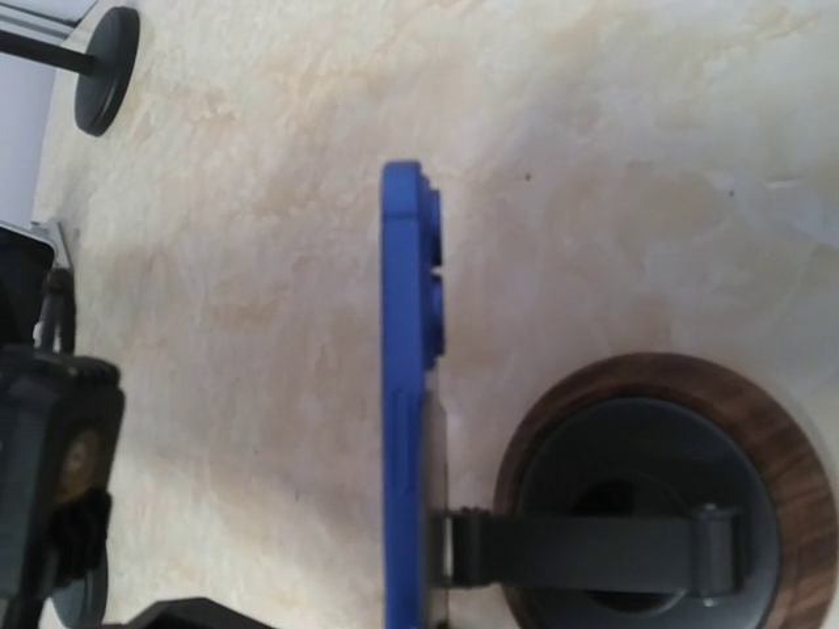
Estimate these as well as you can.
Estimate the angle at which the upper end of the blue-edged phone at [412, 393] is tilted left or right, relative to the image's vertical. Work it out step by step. Ends: upper [413, 162]; lower [411, 628]
Result: 0°
